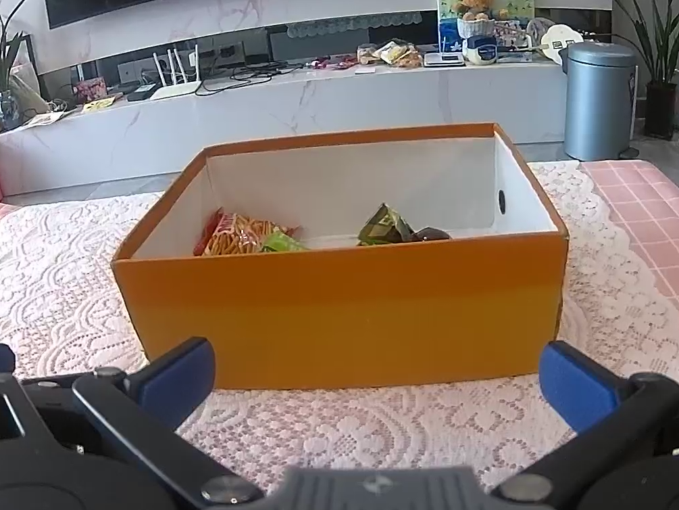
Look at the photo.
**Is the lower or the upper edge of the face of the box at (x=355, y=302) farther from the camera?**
The lower edge.

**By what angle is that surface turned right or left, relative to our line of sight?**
3 degrees left.

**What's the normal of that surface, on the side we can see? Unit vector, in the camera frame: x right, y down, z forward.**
(-0.08, 0.53, -0.84)

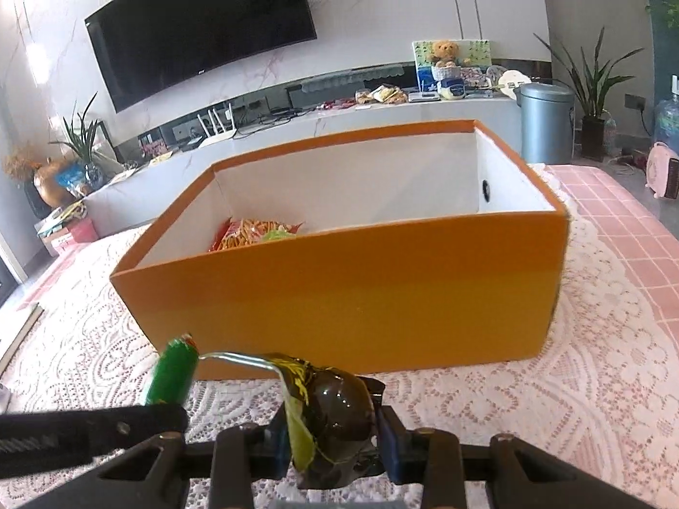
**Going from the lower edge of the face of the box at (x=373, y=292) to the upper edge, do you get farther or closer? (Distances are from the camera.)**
Closer.

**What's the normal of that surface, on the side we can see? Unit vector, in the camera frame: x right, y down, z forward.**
(-0.08, 0.55, -0.83)

